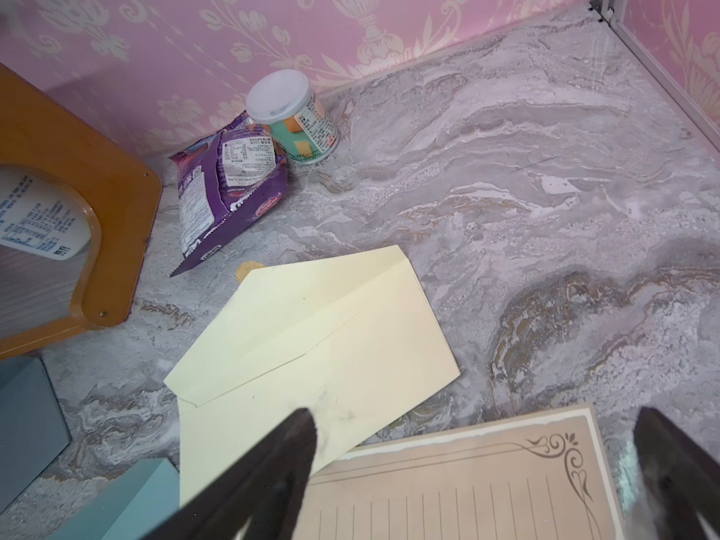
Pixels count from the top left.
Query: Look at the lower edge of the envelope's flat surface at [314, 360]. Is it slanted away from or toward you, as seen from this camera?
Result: Toward.
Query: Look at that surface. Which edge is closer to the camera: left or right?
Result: Right.
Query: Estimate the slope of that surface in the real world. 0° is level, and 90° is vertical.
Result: 1°.
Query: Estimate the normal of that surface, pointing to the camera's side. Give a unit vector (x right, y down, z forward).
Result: [-0.43, -0.40, -0.81]
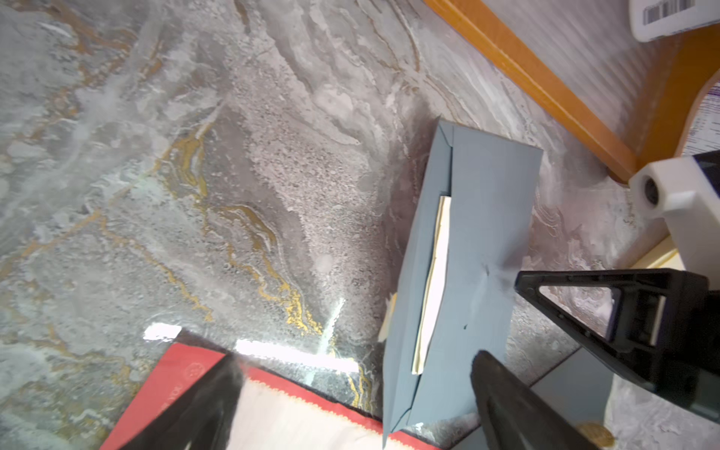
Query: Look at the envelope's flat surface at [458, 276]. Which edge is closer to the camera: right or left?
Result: Left.
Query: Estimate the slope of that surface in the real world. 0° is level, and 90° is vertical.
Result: 1°.
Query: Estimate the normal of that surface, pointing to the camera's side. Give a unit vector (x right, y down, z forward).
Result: [0.36, 0.16, -0.92]
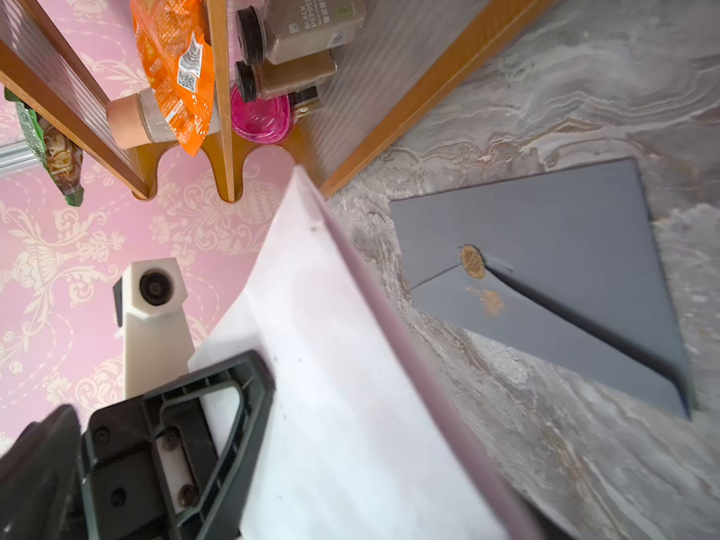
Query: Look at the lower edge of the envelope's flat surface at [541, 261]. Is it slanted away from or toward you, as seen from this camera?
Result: Away.
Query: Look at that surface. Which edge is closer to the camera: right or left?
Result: Right.
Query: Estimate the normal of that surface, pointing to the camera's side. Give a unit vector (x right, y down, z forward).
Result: [-0.90, 0.26, -0.34]
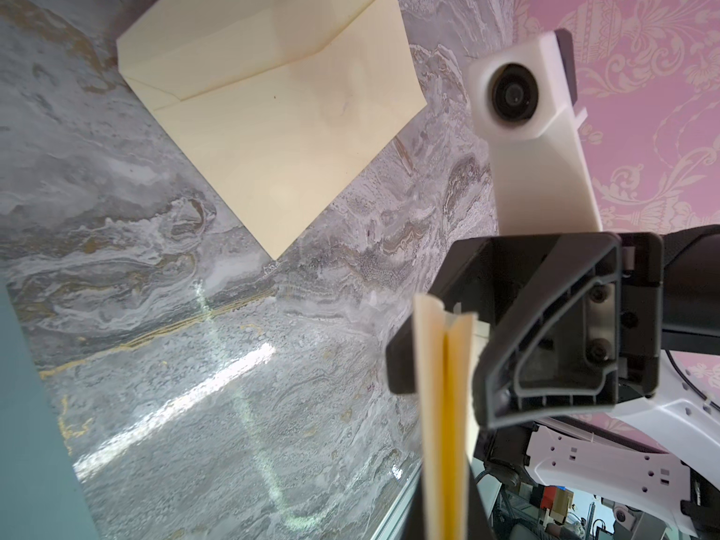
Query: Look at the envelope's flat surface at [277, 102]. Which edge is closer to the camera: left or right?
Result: Left.
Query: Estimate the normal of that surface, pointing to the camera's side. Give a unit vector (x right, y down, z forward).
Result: [0.71, 0.16, -0.68]
